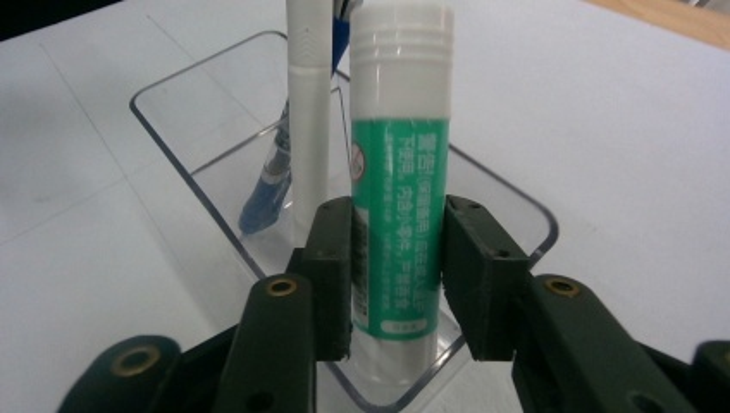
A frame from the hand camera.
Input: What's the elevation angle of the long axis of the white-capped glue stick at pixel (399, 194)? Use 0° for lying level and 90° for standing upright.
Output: 47°
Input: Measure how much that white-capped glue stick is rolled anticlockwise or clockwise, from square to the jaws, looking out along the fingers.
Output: 1° clockwise
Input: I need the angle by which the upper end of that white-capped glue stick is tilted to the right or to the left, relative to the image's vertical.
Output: 2° right
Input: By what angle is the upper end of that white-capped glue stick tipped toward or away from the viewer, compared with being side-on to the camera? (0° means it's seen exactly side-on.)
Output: 13° toward
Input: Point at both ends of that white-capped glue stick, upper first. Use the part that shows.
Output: (406, 0) and (392, 383)
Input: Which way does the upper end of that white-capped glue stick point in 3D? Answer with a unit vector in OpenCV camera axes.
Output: (0.02, -0.98, -0.21)
